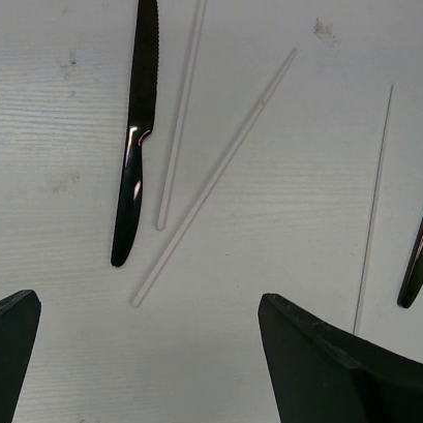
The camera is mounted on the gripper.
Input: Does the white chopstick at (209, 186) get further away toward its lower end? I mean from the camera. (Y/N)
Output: N
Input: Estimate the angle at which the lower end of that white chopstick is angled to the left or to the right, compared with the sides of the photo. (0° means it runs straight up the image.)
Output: 32 degrees left
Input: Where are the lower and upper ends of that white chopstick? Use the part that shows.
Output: (133, 306) and (295, 49)
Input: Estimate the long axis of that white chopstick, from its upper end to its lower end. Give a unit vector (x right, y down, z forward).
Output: [-0.52, 0.84, -0.17]
